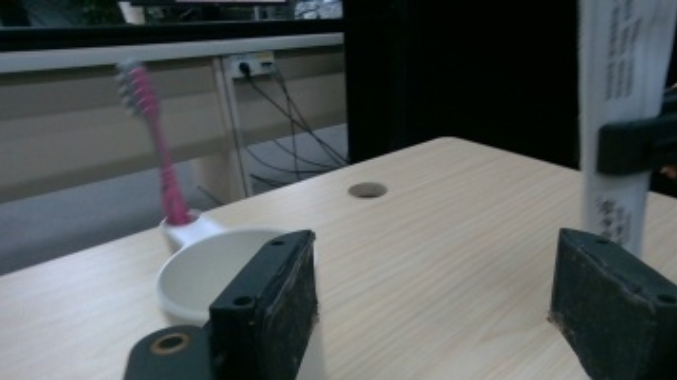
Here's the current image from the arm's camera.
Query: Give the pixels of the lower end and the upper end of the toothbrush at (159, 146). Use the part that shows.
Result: (181, 225) and (134, 59)
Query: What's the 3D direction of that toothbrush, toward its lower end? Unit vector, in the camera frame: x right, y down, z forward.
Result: (0.02, 0.88, 0.48)
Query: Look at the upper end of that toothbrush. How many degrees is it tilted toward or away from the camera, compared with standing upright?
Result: 5 deg toward
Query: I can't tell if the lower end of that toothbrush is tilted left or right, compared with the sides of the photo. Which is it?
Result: right
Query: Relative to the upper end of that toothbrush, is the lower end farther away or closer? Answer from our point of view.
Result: farther away
